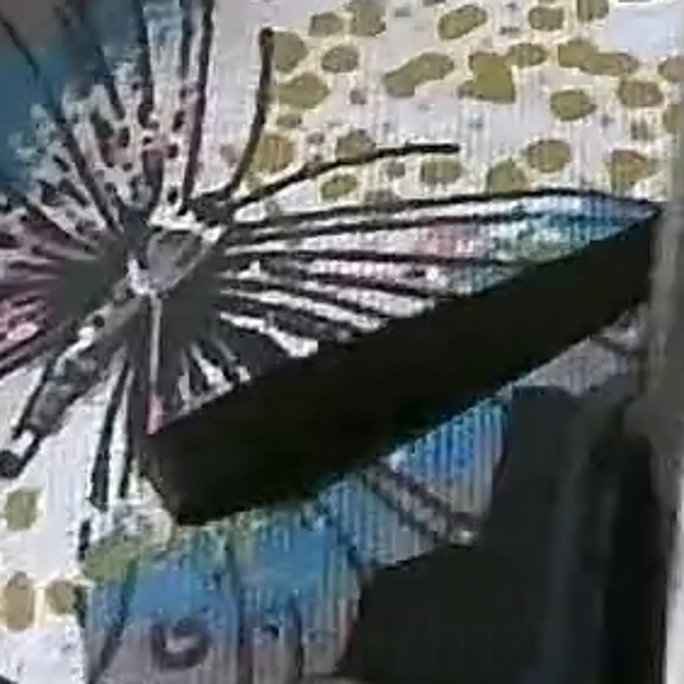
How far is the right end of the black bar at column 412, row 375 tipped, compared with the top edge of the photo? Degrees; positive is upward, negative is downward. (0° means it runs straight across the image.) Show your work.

Ends: right column 667, row 247; left column 156, row 499
Result: 26

